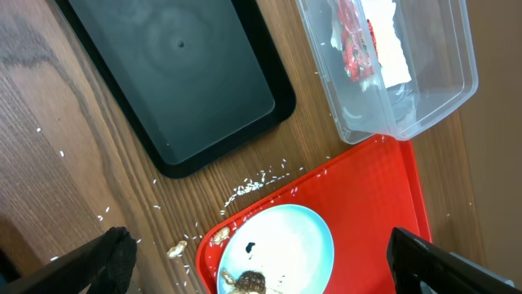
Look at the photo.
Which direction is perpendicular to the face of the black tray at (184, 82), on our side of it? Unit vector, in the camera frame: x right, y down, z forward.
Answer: (0.40, 0.09, -0.91)
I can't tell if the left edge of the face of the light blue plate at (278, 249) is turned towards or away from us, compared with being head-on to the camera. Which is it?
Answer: towards
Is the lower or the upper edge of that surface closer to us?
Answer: upper
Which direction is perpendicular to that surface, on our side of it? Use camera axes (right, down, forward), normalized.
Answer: (0.39, 0.07, -0.92)
